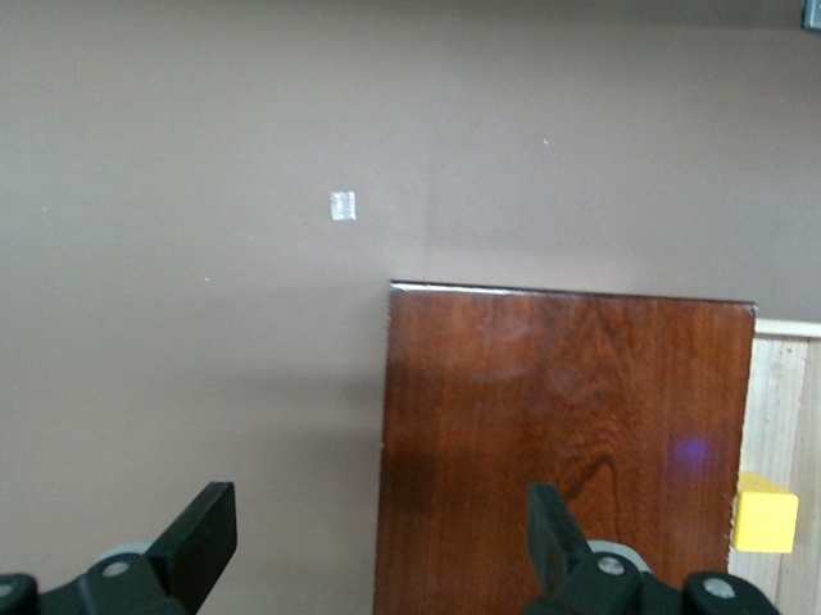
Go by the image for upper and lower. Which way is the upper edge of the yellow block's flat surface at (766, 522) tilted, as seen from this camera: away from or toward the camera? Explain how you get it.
Normal (right, down, forward): [0.06, 0.08, -0.99]
Result: Toward the camera.
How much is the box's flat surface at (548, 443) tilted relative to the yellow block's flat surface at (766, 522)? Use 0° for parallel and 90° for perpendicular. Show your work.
Normal (right, down, forward): [0.04, 0.05, -1.00]
Other normal: [0.06, 0.08, -0.99]
Result: 2°.
